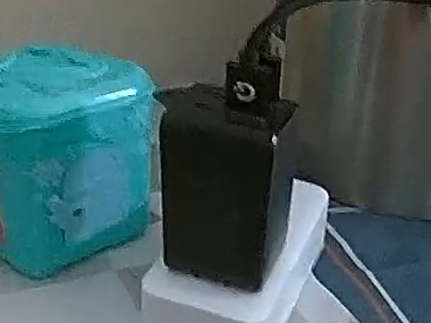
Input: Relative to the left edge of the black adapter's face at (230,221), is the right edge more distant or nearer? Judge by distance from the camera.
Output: nearer
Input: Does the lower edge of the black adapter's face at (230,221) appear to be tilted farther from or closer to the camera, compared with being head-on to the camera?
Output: farther
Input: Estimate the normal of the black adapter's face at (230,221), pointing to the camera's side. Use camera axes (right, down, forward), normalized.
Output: [-0.28, 0.43, -0.86]
